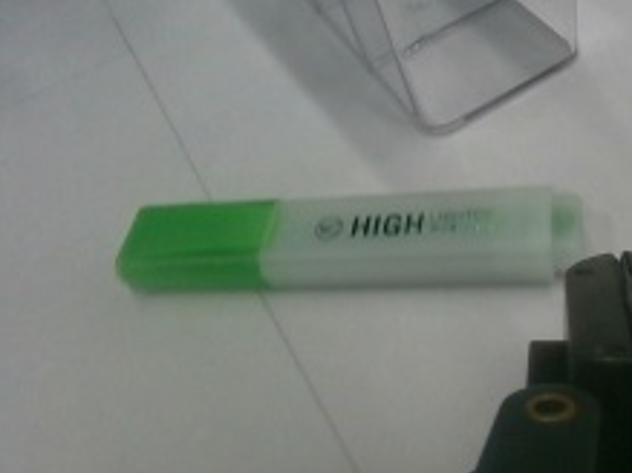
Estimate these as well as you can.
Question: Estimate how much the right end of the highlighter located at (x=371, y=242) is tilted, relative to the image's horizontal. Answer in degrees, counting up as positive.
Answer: 2

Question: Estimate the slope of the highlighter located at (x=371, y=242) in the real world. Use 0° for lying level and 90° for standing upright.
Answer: 1 degree

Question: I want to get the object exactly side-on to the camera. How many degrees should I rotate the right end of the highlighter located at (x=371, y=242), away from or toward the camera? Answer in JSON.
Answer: {"turn": "away", "degrees": 22}

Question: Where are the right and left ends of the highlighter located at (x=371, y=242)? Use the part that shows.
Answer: (x=582, y=236) and (x=115, y=250)

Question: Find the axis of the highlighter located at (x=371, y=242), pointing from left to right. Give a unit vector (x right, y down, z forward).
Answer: [0.91, -0.04, -0.41]

